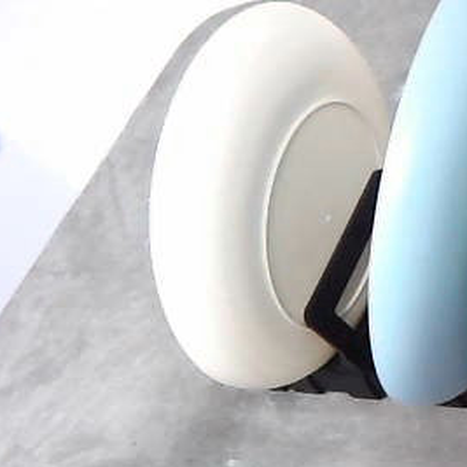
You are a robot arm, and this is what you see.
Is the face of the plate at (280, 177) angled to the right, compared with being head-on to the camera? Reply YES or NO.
YES

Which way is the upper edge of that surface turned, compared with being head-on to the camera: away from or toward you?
Toward.

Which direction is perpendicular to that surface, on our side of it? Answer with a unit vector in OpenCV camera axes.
x=0.75, y=0.14, z=-0.65

